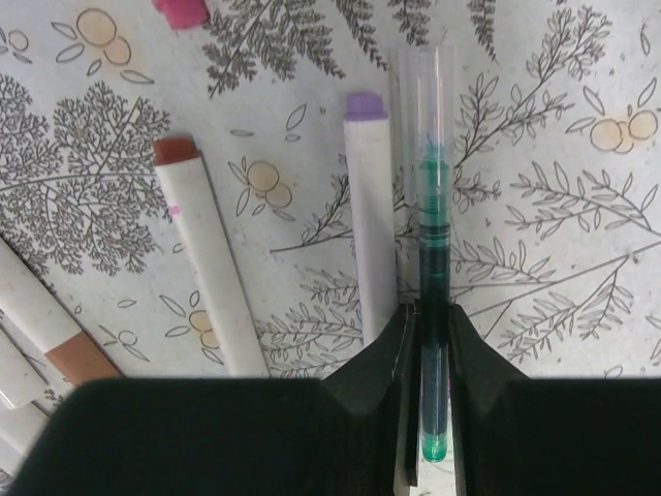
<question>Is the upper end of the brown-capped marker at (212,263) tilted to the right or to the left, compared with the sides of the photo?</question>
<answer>Left</answer>
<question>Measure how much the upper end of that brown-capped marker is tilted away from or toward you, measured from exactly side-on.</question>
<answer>19 degrees toward</answer>
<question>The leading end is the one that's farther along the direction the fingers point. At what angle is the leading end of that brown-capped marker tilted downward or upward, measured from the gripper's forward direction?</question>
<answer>63 degrees up</answer>
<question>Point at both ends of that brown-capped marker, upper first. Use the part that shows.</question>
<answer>(169,137) and (252,381)</answer>
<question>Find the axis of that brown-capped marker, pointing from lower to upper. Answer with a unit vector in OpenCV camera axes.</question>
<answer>x=-0.20, y=-0.92, z=-0.34</answer>
